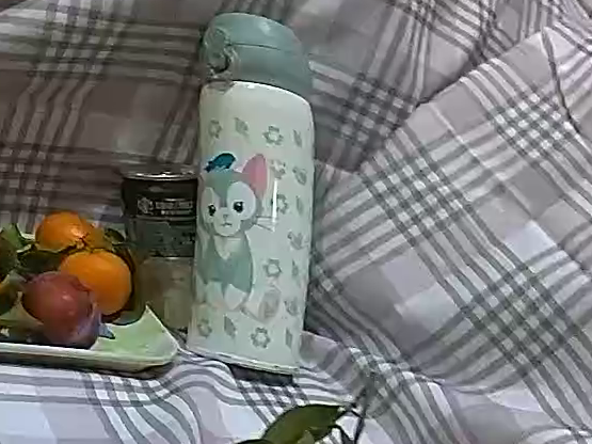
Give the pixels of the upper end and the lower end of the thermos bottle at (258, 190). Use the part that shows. (262, 16) and (239, 366)
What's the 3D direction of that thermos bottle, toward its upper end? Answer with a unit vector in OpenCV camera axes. (0.15, -0.98, 0.11)
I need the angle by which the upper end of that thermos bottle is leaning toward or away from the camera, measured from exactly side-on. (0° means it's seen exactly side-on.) 8 degrees away from the camera
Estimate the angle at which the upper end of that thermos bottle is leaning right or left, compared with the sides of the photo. 4 degrees right
